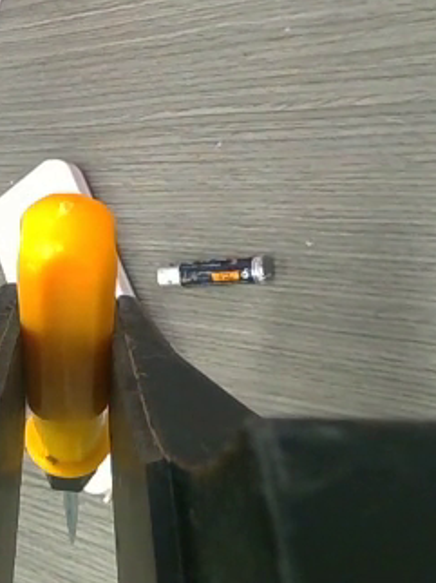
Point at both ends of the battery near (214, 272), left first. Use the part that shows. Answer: (157, 276) and (273, 268)
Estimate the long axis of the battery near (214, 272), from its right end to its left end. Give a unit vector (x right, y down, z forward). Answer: (-0.89, 0.06, 0.44)
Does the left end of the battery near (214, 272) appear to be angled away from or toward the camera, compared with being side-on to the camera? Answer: away from the camera
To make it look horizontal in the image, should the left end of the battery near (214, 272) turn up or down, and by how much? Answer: turn it up by 4 deg
